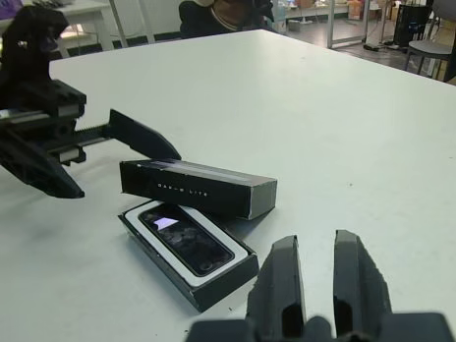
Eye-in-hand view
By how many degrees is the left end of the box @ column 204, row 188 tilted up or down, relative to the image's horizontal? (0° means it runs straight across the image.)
Up by 11 deg

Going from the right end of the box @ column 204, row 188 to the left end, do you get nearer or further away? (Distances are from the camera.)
Further away

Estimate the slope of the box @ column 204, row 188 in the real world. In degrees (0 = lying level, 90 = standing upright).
4 deg

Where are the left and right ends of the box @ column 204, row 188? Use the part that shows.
column 119, row 171 and column 275, row 202

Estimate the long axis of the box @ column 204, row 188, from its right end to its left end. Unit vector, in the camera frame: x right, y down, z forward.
(-0.91, -0.14, 0.40)

